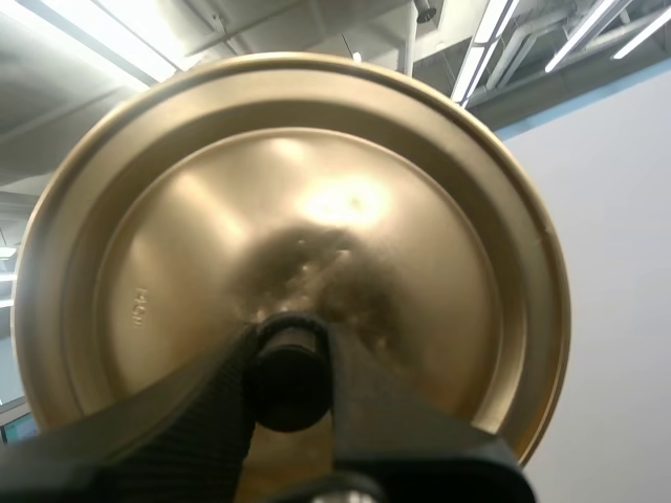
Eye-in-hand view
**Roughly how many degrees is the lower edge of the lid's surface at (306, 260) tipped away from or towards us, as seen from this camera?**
6 deg away from us.

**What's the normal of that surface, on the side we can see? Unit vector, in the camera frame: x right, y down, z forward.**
[0.00, 0.08, -1.00]

